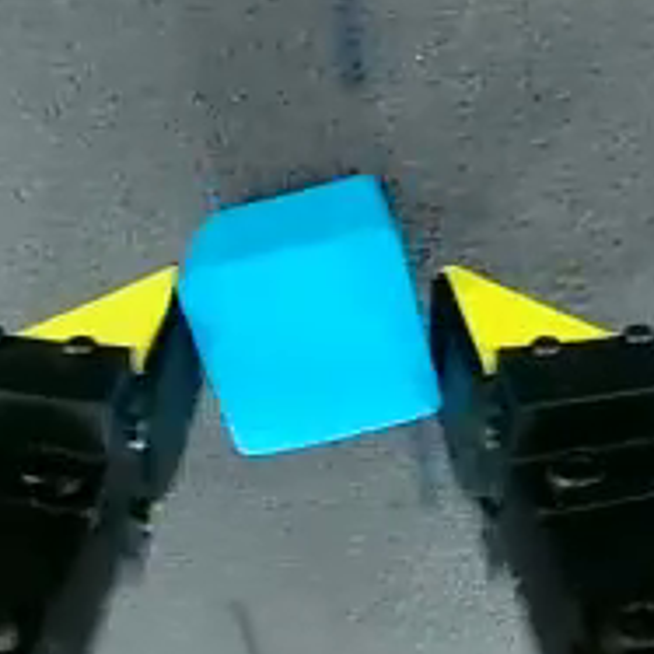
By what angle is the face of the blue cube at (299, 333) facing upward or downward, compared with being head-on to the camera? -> Downward by 21°
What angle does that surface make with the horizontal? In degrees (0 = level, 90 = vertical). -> 5°
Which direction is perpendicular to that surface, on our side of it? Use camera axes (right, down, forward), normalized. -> x=0.00, y=0.35, z=-0.94
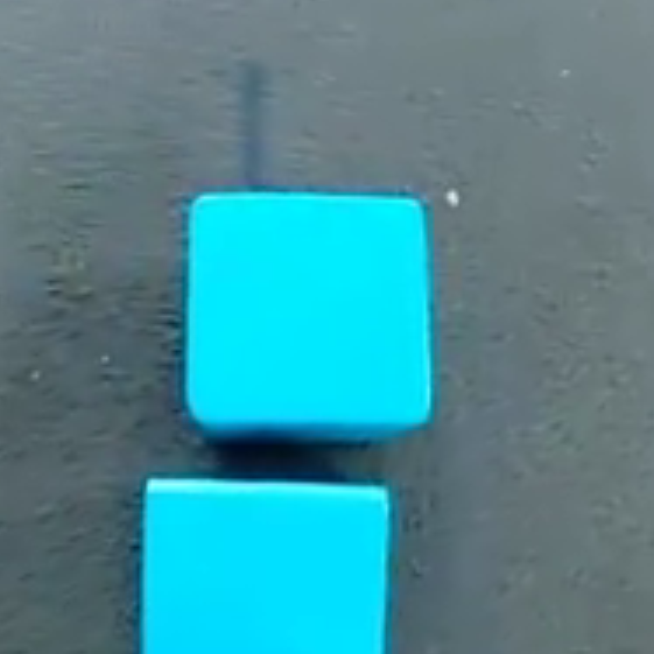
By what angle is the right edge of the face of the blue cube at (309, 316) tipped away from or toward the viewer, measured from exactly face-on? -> Away from the viewer by 3°
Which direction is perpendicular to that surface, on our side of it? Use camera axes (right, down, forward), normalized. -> x=0.07, y=-0.23, z=-0.97
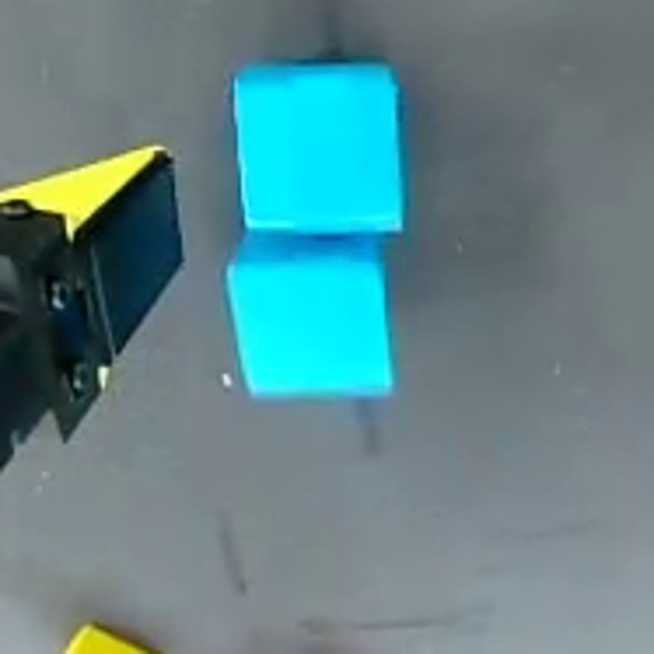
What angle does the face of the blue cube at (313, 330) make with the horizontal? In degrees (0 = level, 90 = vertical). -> 1°
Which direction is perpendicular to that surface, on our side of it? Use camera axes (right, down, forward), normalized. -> x=-0.07, y=0.45, z=-0.89
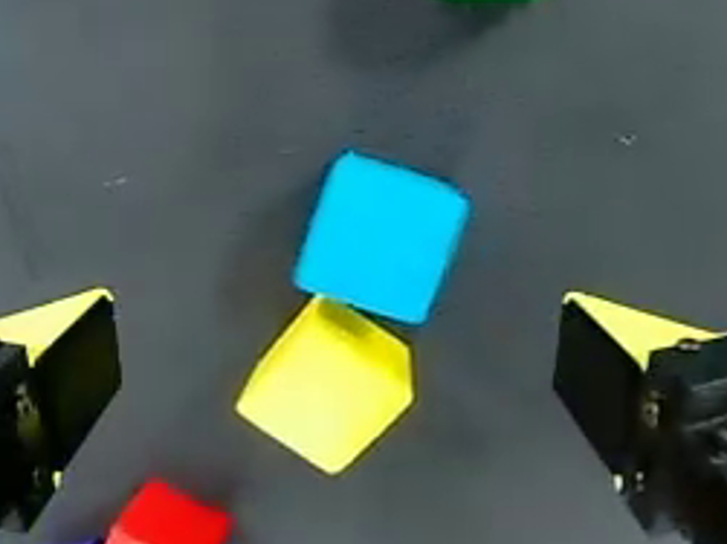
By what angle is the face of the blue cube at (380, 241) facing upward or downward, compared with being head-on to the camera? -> Downward by 10°
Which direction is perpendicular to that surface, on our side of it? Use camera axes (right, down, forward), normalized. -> x=-0.05, y=0.22, z=-0.97
